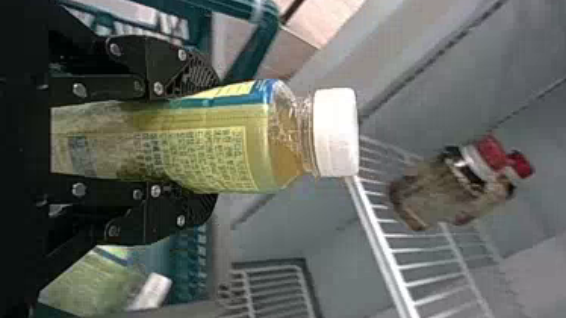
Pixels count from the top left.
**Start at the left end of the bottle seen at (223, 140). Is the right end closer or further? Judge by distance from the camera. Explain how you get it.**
Ends: right (358, 134); left (51, 149)
Axis, left to right (right, down, forward): [0.98, -0.04, -0.18]
Result: closer

